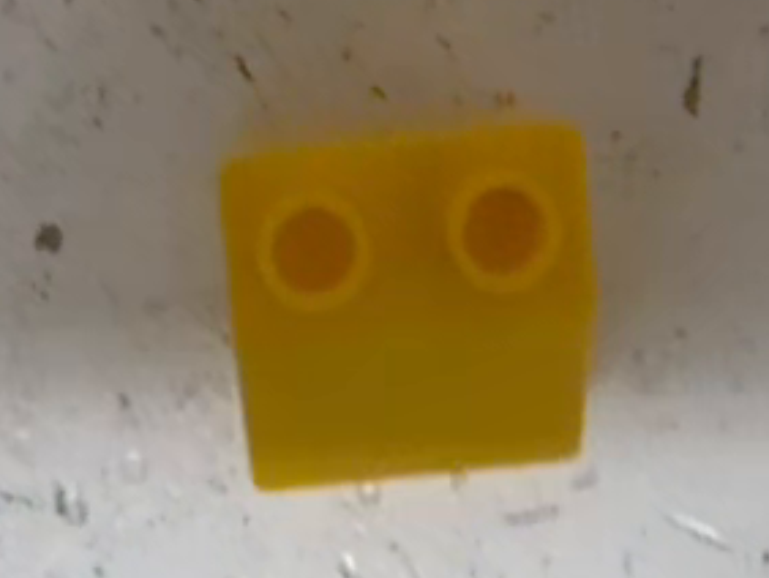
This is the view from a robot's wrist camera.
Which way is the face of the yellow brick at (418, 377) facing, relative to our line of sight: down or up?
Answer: down
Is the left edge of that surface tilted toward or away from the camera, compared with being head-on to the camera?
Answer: toward
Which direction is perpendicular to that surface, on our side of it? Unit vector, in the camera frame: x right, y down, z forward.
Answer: [0.17, 0.76, -0.63]
